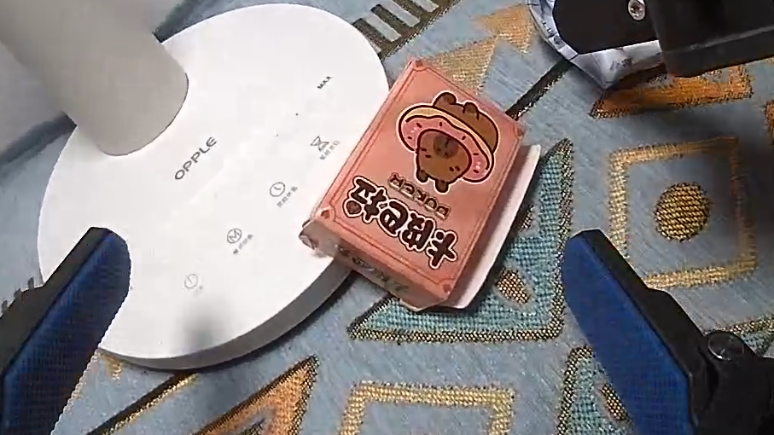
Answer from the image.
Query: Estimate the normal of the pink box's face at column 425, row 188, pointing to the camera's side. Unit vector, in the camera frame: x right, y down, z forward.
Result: (0.29, -0.18, -0.94)
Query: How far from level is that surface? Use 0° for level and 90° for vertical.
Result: 37 deg
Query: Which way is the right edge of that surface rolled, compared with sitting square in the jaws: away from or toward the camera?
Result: away from the camera
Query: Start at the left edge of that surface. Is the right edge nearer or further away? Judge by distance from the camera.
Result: further away
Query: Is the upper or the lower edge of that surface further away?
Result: the upper edge
